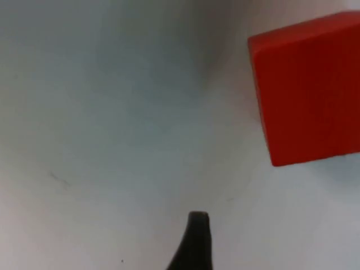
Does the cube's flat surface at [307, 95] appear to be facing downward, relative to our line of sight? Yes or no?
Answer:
yes
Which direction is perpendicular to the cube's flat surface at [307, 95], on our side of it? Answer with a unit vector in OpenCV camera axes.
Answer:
x=-0.15, y=0.39, z=-0.91
